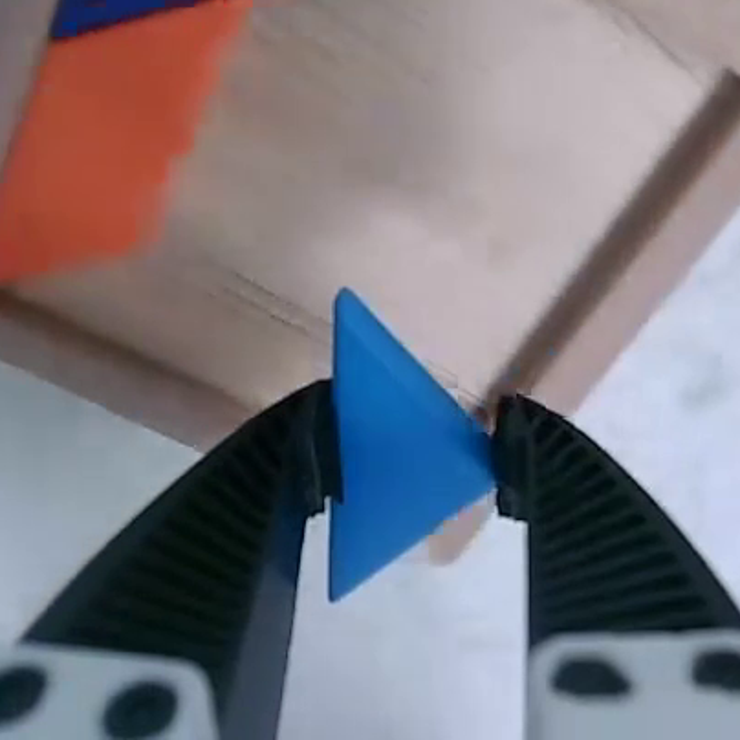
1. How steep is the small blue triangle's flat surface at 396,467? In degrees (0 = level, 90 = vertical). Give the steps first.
Normal (right, down, forward): x=-0.16, y=0.42, z=-0.89
Up: x=-0.08, y=0.55, z=-0.83
Result: 10 degrees
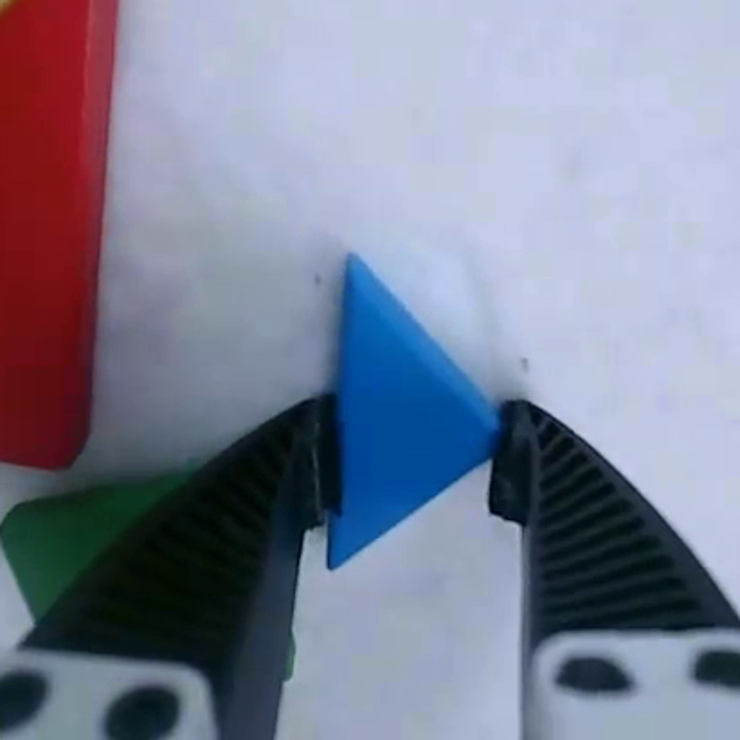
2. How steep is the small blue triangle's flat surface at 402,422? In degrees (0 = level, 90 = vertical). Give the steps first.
Normal (right, down, forward): x=-0.06, y=0.44, z=-0.90
Up: x=-0.03, y=0.46, z=-0.89
Result: 2 degrees
